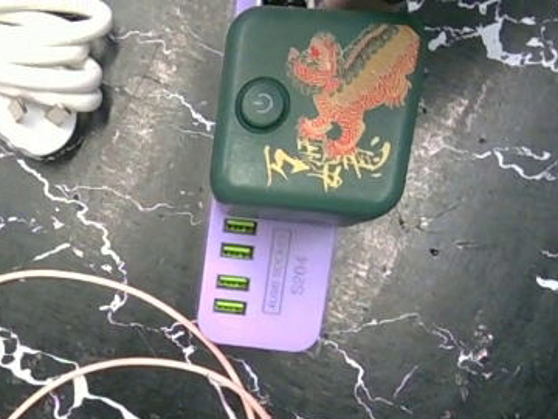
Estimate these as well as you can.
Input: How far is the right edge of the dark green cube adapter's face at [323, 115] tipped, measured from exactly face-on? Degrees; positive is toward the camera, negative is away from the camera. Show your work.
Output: Normal (right, down, forward): [0.07, -0.07, -1.00]
Result: -7
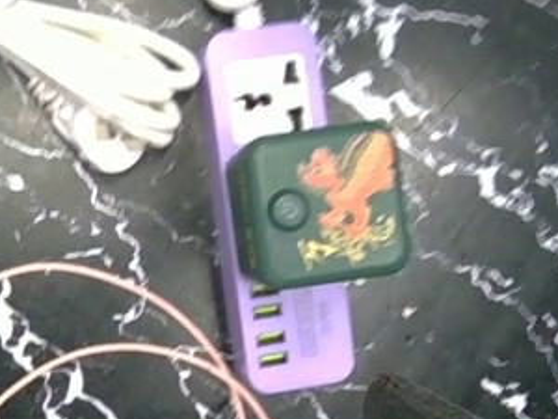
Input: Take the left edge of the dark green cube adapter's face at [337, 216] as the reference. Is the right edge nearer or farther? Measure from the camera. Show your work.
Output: Normal (right, down, forward): [0.19, -0.04, -0.98]
Result: farther
